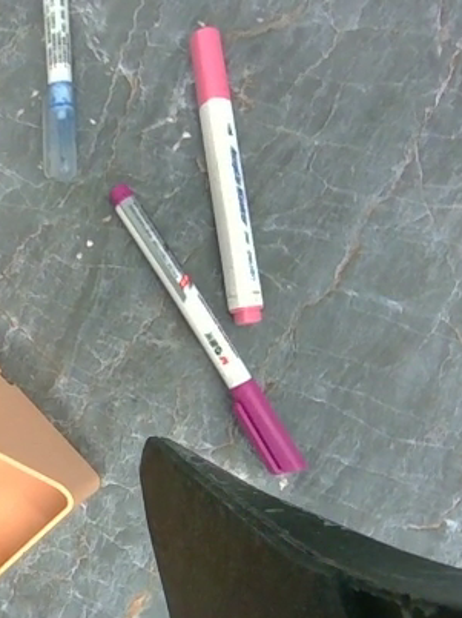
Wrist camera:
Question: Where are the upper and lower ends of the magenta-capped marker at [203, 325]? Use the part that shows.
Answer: [116, 186] and [294, 473]

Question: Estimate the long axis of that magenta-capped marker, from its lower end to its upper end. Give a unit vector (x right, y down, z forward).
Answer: (-0.51, -0.86, 0.07)

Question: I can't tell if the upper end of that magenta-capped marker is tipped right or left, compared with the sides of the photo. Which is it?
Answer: left

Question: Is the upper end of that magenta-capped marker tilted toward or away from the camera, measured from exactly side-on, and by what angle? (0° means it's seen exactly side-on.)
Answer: 4 degrees away

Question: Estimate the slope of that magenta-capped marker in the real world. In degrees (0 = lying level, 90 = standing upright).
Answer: 0 degrees

